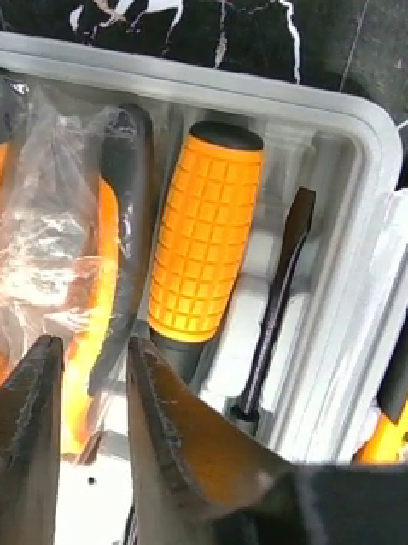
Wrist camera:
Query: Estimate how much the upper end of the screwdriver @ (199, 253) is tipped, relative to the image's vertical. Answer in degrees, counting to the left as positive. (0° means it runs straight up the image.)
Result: -12
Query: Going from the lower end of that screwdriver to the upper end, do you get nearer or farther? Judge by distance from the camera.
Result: nearer
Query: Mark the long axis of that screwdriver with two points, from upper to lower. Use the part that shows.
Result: (227, 123) and (171, 380)
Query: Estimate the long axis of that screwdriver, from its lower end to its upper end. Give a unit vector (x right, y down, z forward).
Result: [0.20, -0.92, -0.34]
